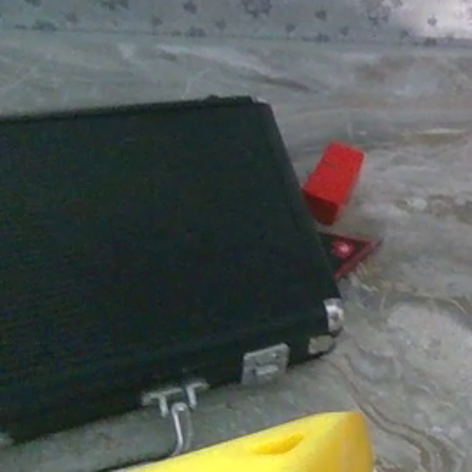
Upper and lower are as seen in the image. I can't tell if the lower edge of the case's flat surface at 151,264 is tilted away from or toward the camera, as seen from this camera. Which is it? Toward.
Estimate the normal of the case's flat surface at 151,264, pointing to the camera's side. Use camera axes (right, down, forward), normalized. (0.02, -0.56, -0.83)
